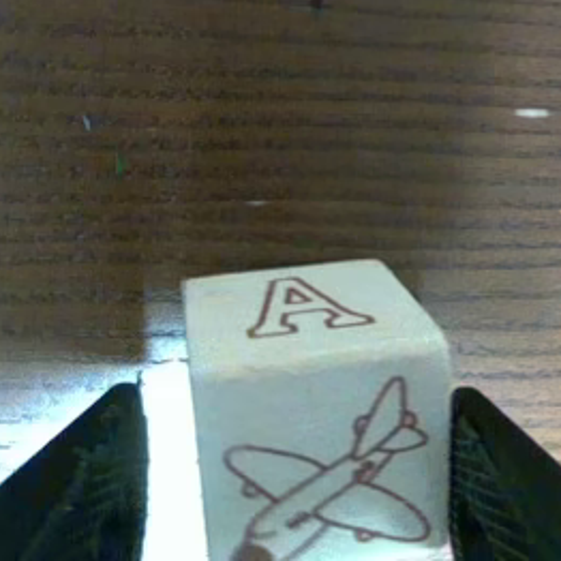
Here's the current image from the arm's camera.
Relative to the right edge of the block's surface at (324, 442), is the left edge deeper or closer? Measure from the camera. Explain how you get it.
Normal (right, down, forward): x=0.16, y=0.28, z=-0.95
Result: Closer
